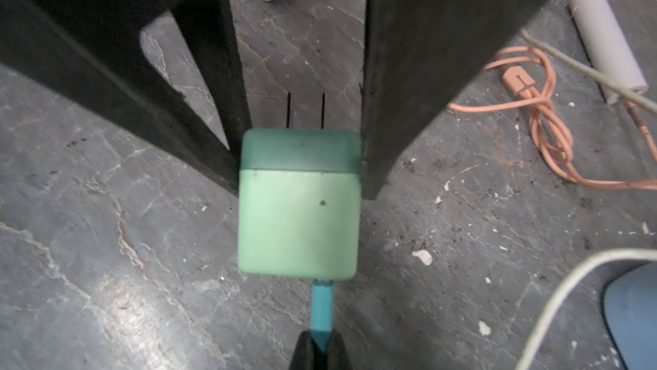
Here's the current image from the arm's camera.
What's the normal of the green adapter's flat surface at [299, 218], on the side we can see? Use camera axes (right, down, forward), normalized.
(0.01, -0.04, -1.00)
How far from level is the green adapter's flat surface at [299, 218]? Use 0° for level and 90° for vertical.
24°
